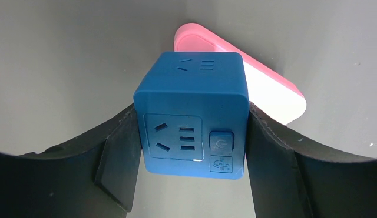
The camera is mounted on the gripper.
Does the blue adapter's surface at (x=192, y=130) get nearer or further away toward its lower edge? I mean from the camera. Further away
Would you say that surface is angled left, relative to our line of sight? Yep
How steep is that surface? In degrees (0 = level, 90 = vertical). 19°
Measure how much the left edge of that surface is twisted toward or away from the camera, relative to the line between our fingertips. Away by 6°
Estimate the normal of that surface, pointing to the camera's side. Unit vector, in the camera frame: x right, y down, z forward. (-0.13, 0.51, -0.85)
